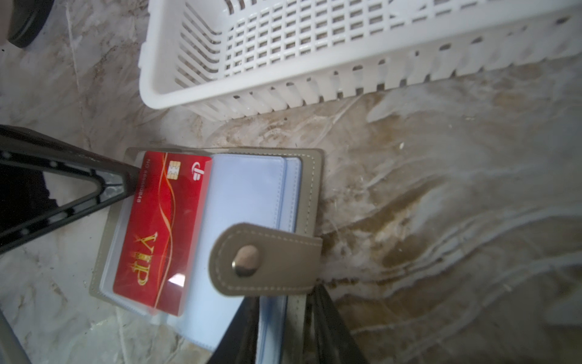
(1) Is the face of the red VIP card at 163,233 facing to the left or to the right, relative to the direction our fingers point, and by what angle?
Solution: To the left by 21°.
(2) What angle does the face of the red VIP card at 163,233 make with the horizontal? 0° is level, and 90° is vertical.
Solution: 4°.
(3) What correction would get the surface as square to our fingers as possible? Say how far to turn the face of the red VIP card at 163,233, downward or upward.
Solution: Turn it downward by 37°.
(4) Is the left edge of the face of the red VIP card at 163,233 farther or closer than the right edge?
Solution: Farther.
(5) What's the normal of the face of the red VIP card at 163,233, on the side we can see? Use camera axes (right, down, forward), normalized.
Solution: x=-0.28, y=-0.16, z=-0.94
